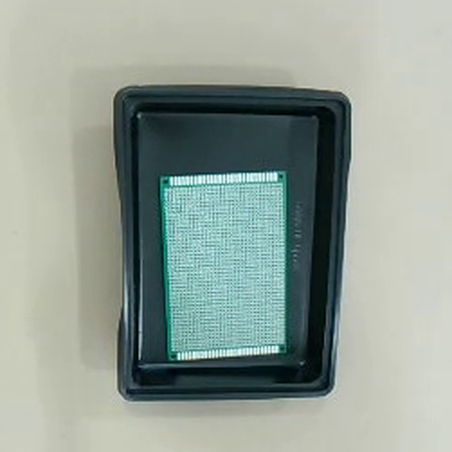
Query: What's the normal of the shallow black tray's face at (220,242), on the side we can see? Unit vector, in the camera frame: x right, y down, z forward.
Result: (0.18, 0.14, -0.97)
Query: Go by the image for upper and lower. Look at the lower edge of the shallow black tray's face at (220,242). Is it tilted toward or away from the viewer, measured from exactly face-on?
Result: Away.
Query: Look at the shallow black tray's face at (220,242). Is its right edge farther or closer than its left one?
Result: Farther.
